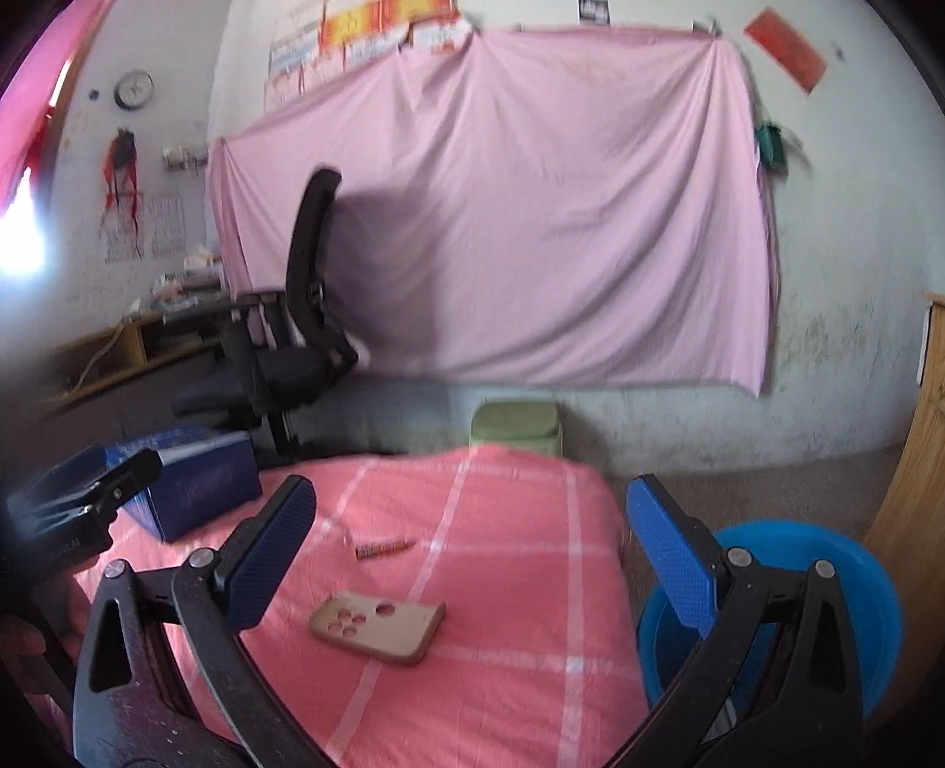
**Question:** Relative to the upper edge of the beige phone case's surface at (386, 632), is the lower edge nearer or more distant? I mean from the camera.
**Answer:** nearer

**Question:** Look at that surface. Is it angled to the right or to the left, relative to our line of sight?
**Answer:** left

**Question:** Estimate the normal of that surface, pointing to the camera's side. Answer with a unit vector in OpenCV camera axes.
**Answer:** [-0.15, -0.98, -0.12]

